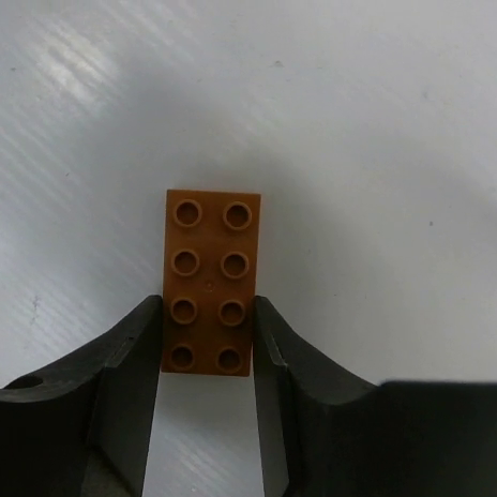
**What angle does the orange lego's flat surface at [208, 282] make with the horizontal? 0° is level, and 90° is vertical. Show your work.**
Normal (right, down, forward): (0.06, 0.03, -1.00)
Up: (0.08, 0.10, -0.99)
Result: 4 degrees.

